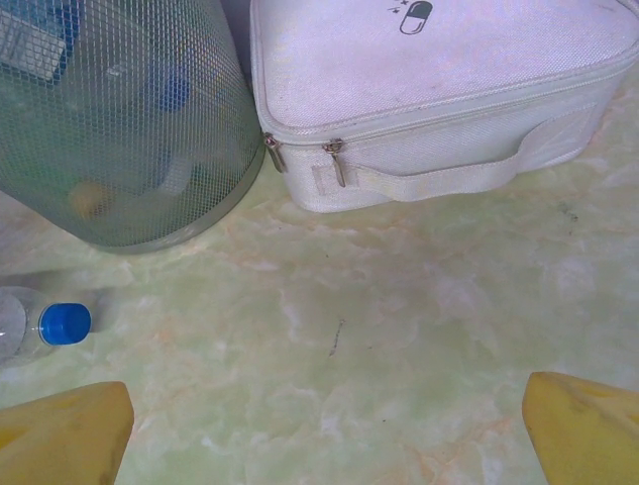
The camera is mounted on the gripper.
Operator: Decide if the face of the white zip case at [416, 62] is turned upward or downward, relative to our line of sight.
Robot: up
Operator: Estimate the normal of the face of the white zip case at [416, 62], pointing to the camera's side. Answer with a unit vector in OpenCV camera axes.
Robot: x=-0.18, y=-0.51, z=-0.84
